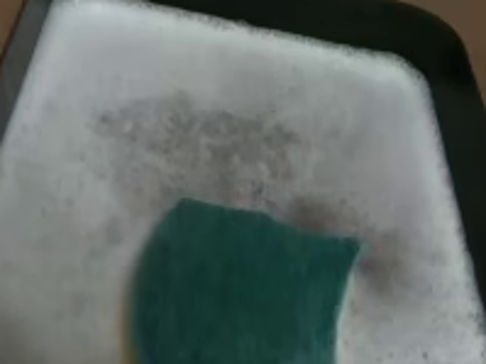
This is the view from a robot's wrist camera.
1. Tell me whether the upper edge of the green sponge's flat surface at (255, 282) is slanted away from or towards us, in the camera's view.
away from us
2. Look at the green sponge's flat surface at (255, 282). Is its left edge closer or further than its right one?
closer
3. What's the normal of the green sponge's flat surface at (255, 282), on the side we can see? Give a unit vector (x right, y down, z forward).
(0.28, -0.60, -0.75)
